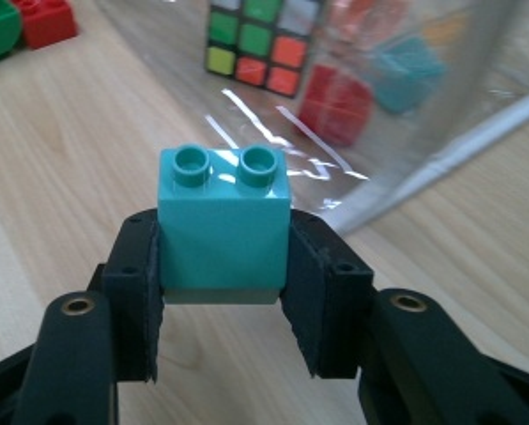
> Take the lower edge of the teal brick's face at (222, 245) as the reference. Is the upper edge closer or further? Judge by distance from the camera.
Closer
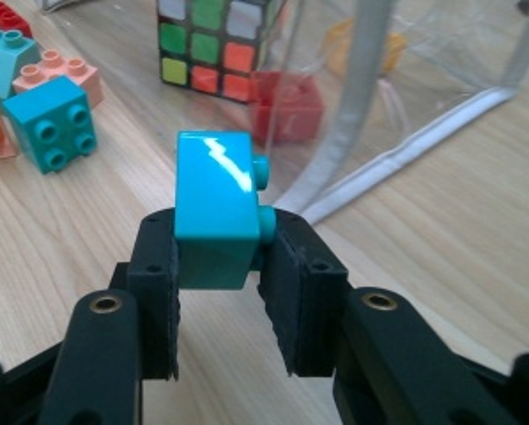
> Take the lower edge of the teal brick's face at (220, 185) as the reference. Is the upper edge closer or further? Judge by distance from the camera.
Further
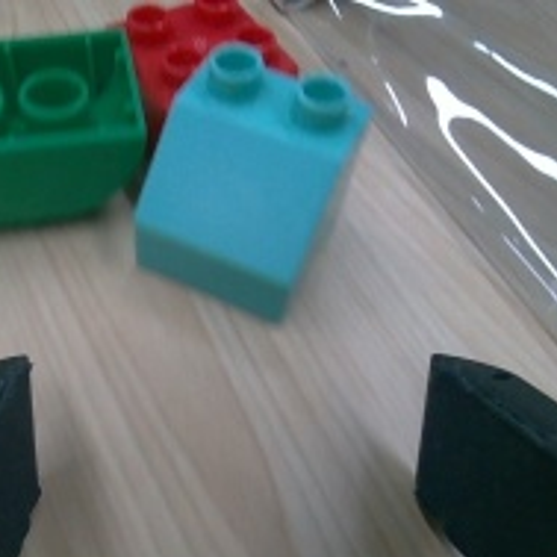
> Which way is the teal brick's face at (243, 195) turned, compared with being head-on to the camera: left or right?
Left
